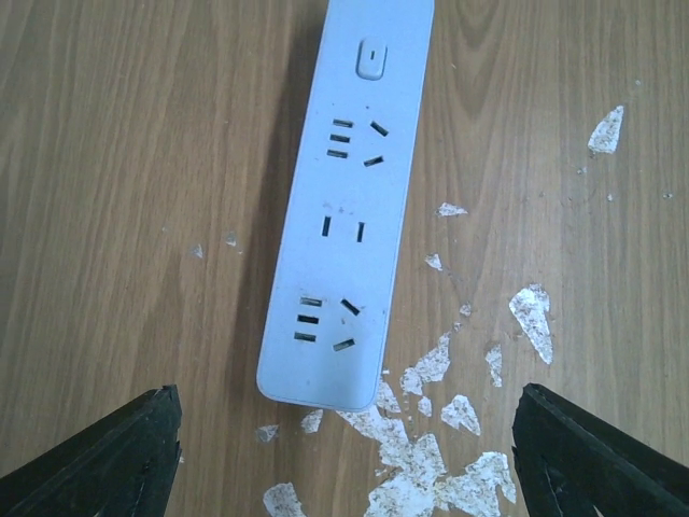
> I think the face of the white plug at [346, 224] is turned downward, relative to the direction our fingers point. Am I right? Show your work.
Normal (right, down, forward): (0.05, -0.15, -0.99)
Fingers: (0.00, -0.42, 0.91)
Result: No
